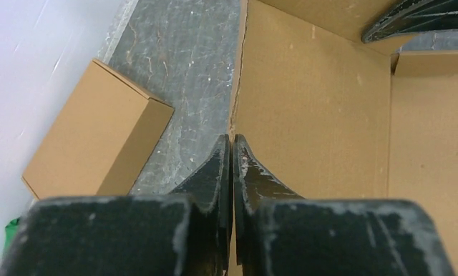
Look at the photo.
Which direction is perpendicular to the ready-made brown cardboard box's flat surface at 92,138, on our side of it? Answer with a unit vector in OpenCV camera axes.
x=-0.41, y=-0.15, z=-0.90
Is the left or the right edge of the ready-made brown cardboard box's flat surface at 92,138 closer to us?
The right edge
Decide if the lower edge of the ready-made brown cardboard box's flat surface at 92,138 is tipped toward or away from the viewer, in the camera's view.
Toward the viewer
